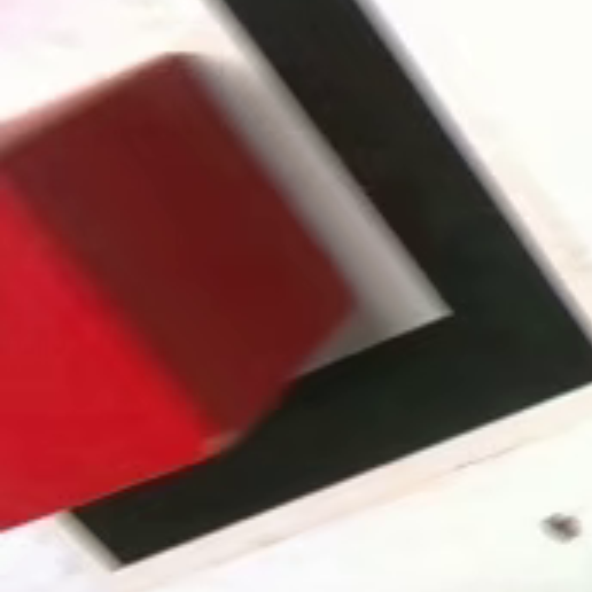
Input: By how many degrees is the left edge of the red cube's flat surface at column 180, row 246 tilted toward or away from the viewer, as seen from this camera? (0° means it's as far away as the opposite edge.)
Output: 47 degrees toward
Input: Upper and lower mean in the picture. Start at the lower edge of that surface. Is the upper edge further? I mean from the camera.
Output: Yes
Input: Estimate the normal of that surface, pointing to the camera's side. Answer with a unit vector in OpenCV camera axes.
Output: (0.72, -0.34, -0.60)
